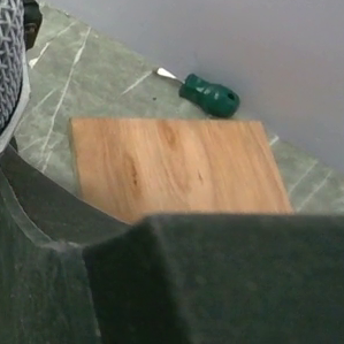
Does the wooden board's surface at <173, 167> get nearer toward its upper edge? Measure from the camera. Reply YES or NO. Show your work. Normal (right, down, forward): x=0.46, y=-0.31, z=-0.83
Result: NO
